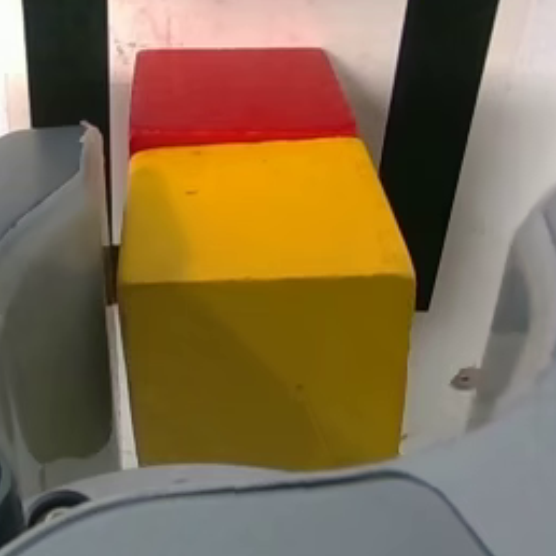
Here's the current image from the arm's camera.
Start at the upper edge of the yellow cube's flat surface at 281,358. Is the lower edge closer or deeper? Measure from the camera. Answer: deeper
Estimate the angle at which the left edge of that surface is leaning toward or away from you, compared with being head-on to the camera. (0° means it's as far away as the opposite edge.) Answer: toward me by 9 degrees
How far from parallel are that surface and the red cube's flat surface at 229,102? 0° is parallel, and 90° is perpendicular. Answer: 84 degrees
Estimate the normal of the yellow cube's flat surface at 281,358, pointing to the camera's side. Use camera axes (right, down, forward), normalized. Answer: x=0.13, y=0.50, z=-0.86
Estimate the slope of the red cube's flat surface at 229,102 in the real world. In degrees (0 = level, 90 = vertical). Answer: 90 degrees
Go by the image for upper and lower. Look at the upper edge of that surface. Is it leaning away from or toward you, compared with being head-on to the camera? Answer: away from me
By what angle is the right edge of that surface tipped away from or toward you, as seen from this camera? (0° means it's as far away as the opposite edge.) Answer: away from me by 3 degrees
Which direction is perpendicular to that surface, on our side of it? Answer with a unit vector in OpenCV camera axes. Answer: x=0.06, y=-0.81, z=-0.59
